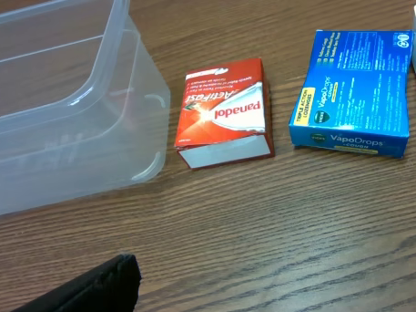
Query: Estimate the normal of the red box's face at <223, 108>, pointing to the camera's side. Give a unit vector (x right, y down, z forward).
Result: x=-0.34, y=-0.55, z=-0.76
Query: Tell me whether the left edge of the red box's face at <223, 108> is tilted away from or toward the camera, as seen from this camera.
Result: away
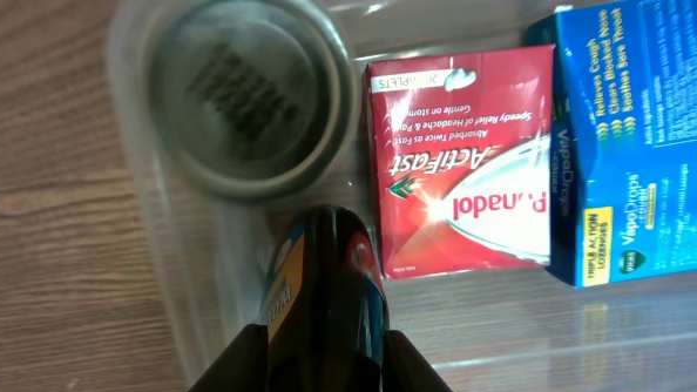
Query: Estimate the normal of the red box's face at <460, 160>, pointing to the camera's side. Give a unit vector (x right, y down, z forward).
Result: x=0.04, y=0.12, z=-0.99
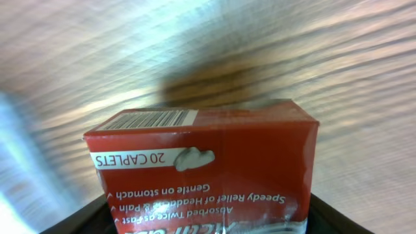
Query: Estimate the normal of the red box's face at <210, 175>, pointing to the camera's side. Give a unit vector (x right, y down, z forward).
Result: x=0.00, y=0.27, z=-0.96
